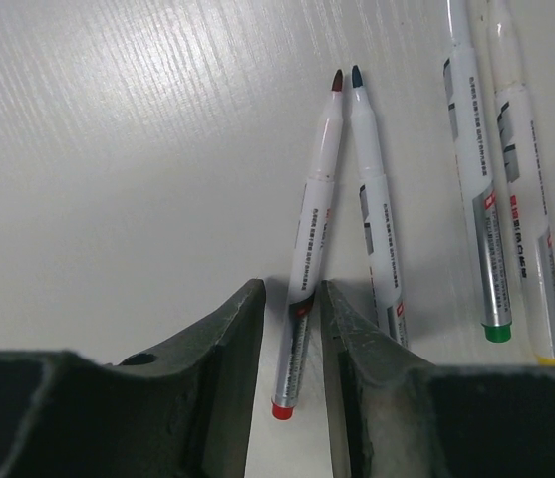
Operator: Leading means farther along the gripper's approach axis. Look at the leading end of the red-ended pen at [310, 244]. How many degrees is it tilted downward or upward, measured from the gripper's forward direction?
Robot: 56 degrees upward
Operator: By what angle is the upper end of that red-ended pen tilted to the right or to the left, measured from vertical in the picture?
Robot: 9 degrees to the right
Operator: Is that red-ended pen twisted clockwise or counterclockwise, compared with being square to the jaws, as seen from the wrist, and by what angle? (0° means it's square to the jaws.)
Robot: 11 degrees clockwise
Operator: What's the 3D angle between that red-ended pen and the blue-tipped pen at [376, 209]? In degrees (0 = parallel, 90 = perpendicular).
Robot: 19 degrees
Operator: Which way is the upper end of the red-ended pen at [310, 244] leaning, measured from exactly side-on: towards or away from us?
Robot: towards us
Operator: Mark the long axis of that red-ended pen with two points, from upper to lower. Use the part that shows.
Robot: [339, 70] and [281, 420]
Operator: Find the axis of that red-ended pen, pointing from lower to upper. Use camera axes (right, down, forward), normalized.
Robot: x=0.13, y=-0.95, z=-0.27
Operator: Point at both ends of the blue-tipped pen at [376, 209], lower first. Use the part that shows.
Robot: [395, 348] and [355, 65]
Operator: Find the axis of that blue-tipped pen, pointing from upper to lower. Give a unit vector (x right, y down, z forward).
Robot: x=0.19, y=0.97, z=0.17
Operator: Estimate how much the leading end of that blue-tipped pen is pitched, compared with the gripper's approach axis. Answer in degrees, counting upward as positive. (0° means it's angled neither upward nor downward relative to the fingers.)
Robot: 52
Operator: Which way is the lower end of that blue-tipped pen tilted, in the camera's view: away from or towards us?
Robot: away from us
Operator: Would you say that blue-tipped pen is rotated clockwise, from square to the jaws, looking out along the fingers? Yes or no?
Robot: no
